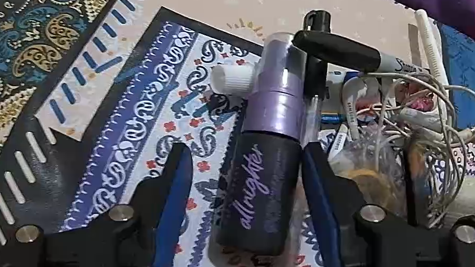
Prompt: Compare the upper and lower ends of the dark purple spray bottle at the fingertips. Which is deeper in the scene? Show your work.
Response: Ends: upper <285, 33>; lower <249, 252>
Axis, lower to upper (right, down, forward): [0.19, -0.91, 0.36]
Result: Upper

